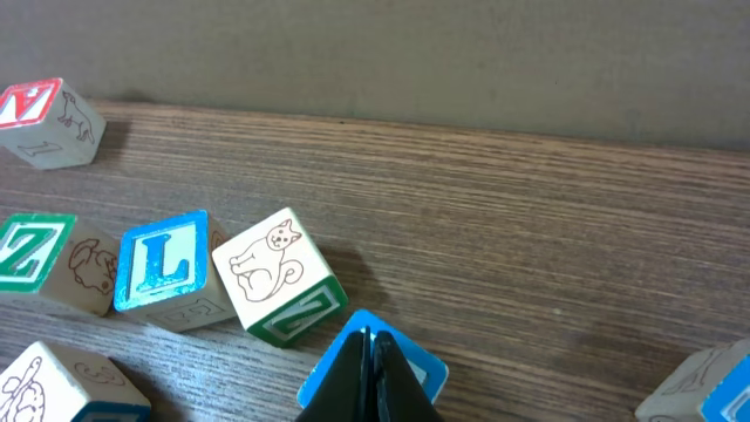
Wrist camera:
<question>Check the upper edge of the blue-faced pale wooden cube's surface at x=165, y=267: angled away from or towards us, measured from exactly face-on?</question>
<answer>away</answer>
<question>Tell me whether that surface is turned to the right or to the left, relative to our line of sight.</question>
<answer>left</answer>
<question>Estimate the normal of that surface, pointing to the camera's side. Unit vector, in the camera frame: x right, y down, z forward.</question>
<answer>[-0.10, -0.52, -0.85]</answer>
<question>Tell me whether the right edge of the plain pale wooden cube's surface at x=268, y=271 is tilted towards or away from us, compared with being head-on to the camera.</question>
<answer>towards</answer>
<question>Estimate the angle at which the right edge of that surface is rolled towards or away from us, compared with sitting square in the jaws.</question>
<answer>9° towards</answer>
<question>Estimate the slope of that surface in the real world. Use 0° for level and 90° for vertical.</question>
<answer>4°</answer>
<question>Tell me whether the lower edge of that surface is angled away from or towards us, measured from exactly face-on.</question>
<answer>towards</answer>
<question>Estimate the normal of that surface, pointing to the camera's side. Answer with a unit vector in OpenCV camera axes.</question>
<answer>[-0.16, -0.50, -0.85]</answer>
